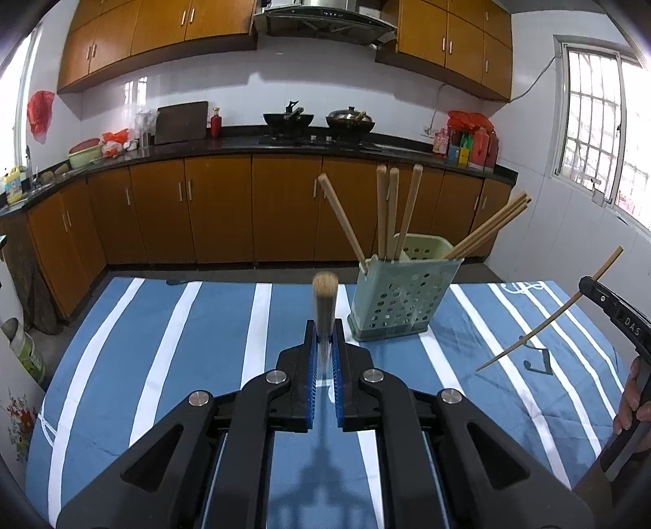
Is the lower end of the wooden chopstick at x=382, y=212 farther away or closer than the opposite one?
Farther away.
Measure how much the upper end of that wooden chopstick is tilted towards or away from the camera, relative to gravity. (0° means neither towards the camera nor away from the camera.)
30° towards the camera.
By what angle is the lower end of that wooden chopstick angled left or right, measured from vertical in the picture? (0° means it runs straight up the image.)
0°.
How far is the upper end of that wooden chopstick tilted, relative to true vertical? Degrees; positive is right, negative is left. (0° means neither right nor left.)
-8
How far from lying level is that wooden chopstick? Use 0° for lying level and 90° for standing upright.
59°.
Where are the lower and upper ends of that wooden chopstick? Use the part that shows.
x=381, y=259 and x=382, y=165
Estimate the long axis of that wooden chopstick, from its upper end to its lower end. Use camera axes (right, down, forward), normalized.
x=0.17, y=0.51, z=0.84
